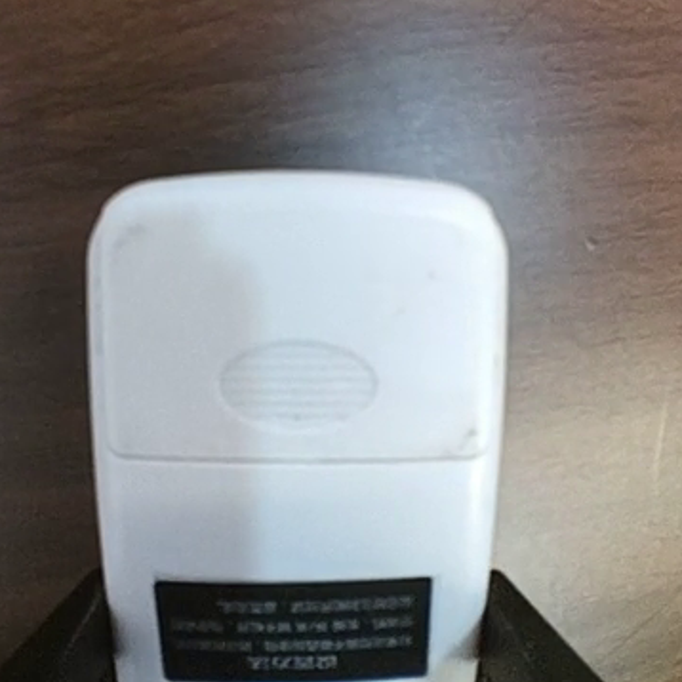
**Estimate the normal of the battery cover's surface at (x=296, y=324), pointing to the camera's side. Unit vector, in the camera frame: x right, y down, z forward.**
x=0.07, y=0.11, z=-0.99

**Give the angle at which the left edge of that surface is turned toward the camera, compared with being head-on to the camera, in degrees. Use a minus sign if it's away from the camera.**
0

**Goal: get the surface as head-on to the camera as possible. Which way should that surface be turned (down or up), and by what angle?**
Turn it up by 5 degrees

